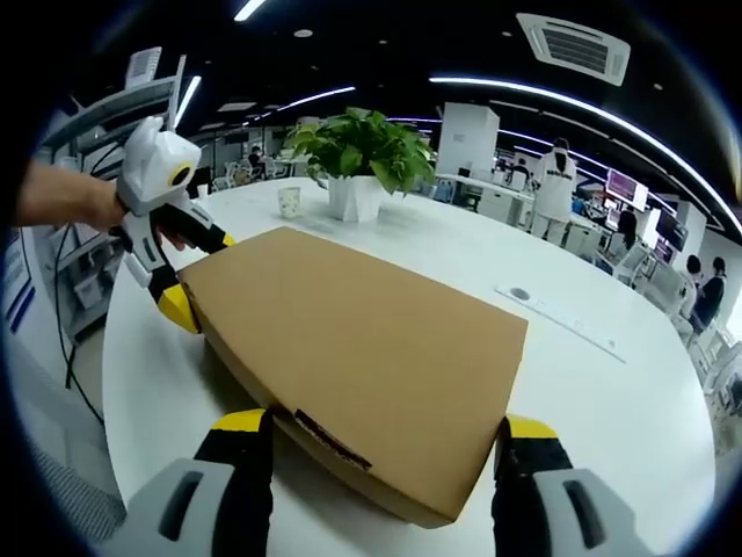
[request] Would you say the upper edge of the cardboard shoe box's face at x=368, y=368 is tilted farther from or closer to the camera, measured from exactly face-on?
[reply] Farther.
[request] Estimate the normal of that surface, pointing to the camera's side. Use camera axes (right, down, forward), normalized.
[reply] [0.06, -0.87, -0.49]
